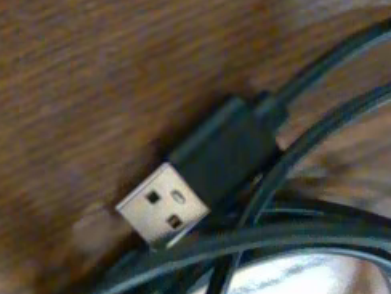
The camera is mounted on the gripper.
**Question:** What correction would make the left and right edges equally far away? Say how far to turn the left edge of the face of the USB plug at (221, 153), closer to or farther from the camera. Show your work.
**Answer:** Normal (right, down, forward): [0.38, 0.18, -0.91]
Result: turn it 25° farther from the camera

